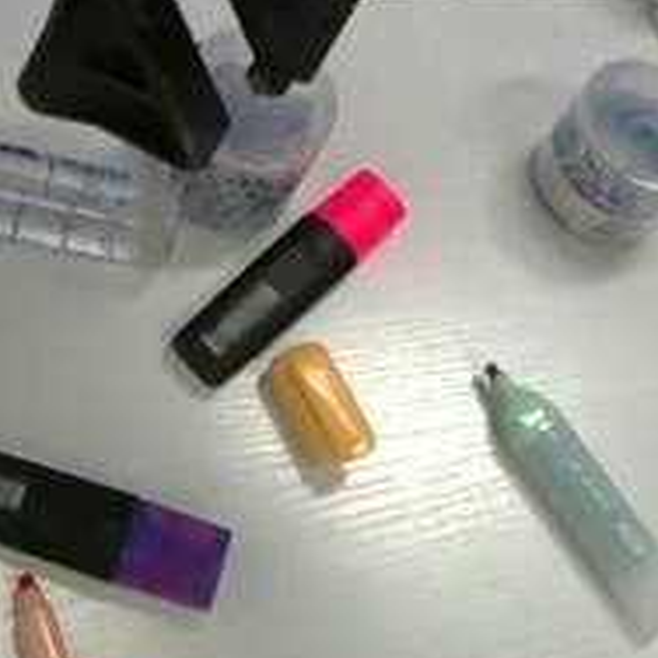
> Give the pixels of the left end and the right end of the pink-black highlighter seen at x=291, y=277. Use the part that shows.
x=188, y=369 and x=390, y=188
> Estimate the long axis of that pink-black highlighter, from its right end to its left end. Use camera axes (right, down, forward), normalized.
(-0.67, 0.62, -0.41)
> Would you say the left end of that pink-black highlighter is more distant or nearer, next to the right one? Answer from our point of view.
nearer
